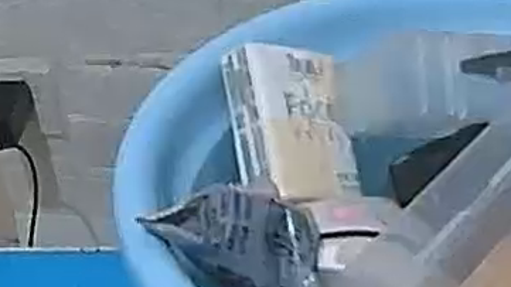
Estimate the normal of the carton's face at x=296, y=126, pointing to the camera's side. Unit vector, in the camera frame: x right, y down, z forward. (0.63, -0.35, -0.69)
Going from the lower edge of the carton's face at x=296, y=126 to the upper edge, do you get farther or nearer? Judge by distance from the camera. farther
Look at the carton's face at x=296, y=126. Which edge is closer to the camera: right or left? left
